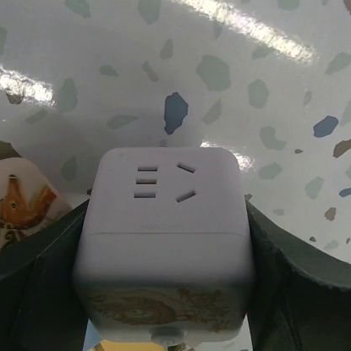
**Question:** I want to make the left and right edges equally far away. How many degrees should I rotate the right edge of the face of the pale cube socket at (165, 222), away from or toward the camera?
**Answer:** Turn it 4° away from the camera

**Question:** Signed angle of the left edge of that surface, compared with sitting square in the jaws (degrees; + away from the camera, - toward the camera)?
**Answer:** 1

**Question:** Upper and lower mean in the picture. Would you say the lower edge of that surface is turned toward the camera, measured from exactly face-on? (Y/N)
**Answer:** Y

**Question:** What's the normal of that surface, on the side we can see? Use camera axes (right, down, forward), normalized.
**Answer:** (-0.03, -0.64, -0.77)

